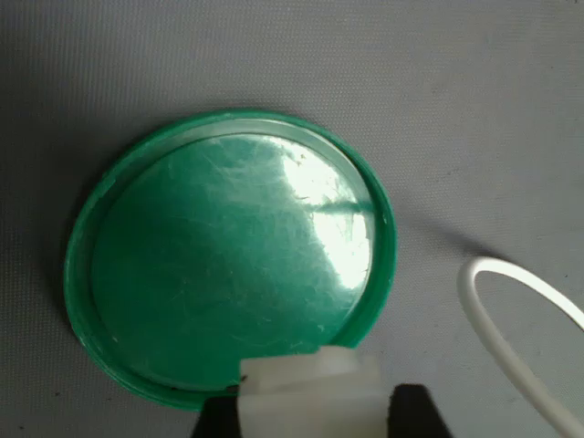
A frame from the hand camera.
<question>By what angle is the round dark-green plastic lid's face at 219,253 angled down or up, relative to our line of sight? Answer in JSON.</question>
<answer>{"direction": "down", "degrees": 24}</answer>
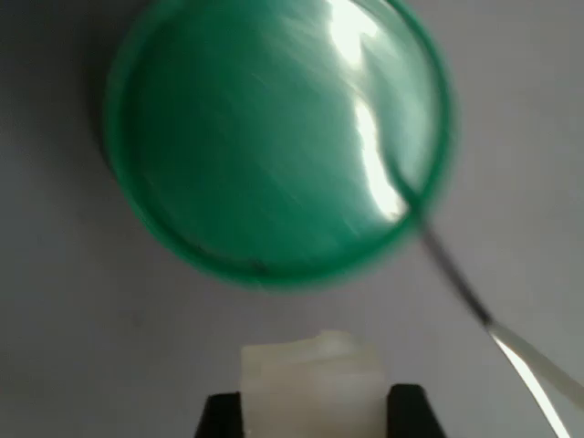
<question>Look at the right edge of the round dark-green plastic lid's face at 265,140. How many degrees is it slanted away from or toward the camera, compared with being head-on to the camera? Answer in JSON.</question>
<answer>{"direction": "none", "degrees": 0}</answer>
